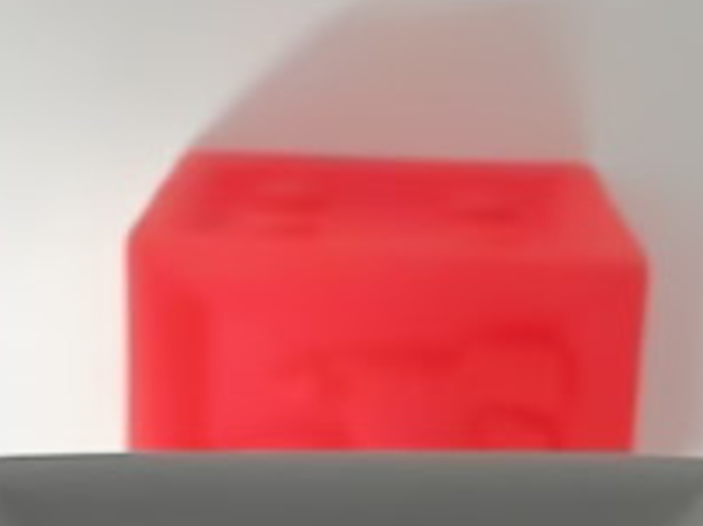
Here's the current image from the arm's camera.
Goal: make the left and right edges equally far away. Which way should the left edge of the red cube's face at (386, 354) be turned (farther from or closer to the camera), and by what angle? Turn it 1 degree farther from the camera.
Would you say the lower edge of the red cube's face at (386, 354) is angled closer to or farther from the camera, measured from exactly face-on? Farther.
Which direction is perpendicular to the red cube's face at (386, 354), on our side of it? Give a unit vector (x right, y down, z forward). (-0.01, 0.24, -0.97)
